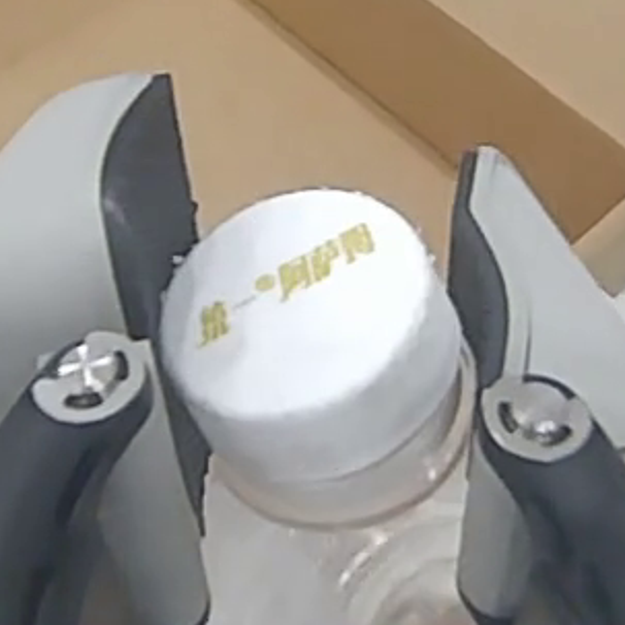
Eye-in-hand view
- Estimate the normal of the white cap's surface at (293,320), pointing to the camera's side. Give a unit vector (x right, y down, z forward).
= x=-0.25, y=-0.51, z=-0.82
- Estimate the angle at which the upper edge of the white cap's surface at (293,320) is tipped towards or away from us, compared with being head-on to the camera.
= Away from us by 32 degrees
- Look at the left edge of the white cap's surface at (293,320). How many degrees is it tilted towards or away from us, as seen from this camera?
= Away from us by 18 degrees
